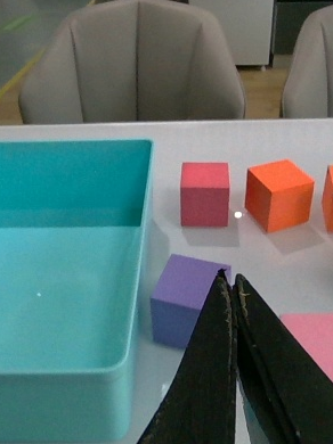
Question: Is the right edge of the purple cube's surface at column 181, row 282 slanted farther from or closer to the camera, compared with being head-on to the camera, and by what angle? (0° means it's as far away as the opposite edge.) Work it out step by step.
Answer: Normal (right, down, forward): x=-0.04, y=-0.81, z=-0.59
Result: Closer by 1°

